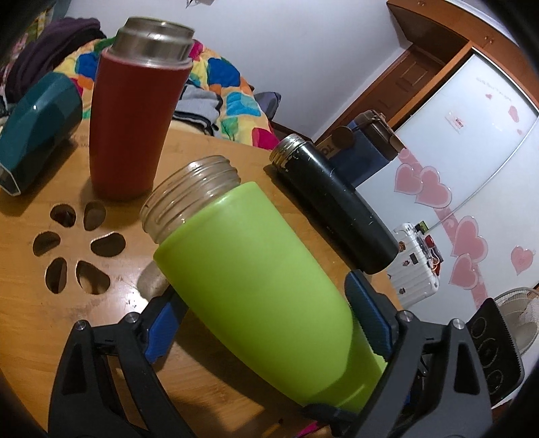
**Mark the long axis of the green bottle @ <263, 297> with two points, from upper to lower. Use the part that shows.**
<172, 175> and <368, 402>

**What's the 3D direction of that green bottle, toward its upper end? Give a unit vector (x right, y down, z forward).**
x=-0.60, y=-0.80, z=-0.02

